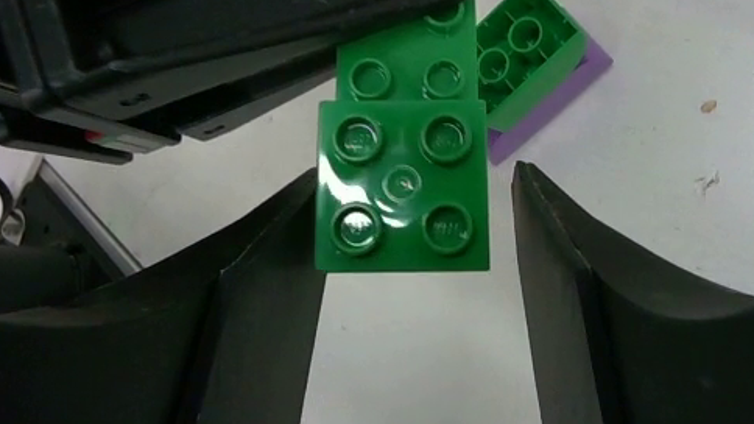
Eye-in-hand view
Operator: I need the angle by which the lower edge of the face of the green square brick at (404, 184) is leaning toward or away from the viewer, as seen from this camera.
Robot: toward by 3 degrees
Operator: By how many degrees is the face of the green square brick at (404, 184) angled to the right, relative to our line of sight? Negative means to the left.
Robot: -5
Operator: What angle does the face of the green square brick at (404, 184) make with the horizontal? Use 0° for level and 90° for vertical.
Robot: 30 degrees
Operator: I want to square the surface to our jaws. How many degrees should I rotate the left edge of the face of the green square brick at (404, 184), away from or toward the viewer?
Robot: 0 degrees
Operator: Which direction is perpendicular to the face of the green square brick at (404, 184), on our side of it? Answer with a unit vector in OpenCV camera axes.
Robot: (-0.12, -0.02, -0.99)
